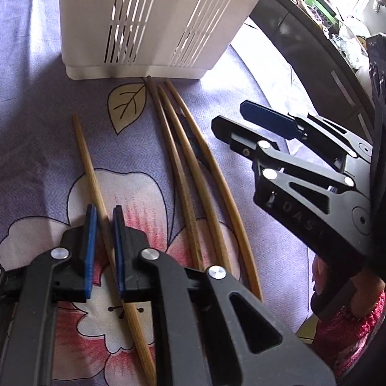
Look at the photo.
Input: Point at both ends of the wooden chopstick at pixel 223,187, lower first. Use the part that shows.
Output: 258,301 and 167,80
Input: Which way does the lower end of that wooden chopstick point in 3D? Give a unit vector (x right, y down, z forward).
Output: x=0.40, y=0.91, z=-0.02
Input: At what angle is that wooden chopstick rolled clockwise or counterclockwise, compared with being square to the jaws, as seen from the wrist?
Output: 23 degrees CCW
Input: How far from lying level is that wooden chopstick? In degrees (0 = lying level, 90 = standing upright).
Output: 0 degrees
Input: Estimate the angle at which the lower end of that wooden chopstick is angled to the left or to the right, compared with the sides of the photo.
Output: 23 degrees right
